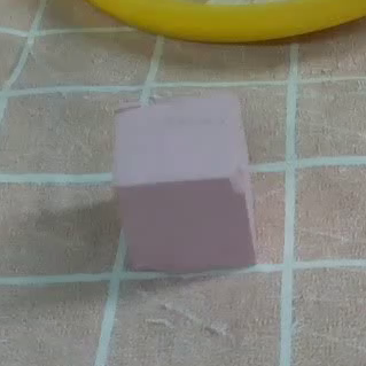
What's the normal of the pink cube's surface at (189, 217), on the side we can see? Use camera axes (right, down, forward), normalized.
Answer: (-0.05, 0.70, -0.72)
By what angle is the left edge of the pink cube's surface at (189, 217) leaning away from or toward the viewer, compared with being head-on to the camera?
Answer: away by 3 degrees
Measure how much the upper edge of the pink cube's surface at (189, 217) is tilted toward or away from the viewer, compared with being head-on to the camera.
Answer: toward by 46 degrees
